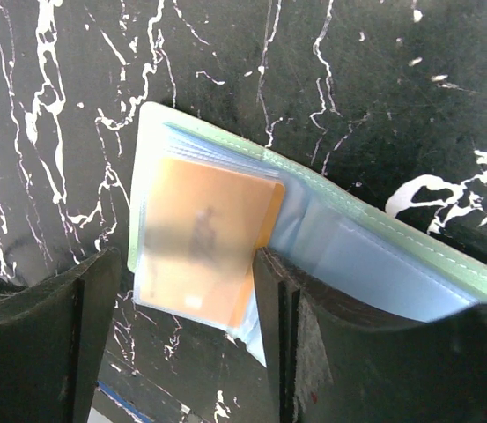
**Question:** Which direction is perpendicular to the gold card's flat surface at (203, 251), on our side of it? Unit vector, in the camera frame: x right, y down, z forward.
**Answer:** (-0.13, 0.51, -0.85)

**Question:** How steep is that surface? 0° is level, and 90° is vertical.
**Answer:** 21°

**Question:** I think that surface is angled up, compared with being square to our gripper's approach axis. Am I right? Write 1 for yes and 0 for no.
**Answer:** 1

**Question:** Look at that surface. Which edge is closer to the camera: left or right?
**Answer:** right

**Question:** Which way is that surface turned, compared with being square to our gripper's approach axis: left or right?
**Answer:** left

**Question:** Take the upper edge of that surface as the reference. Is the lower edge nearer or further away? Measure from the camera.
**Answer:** further away

